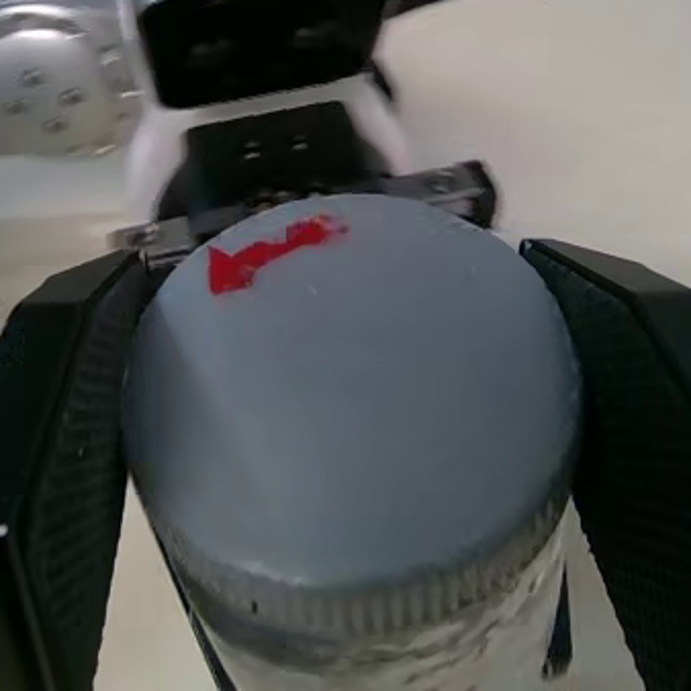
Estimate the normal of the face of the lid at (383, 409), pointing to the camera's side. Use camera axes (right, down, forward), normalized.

[-0.02, -0.53, -0.85]

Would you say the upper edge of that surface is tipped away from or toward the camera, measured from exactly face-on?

Away

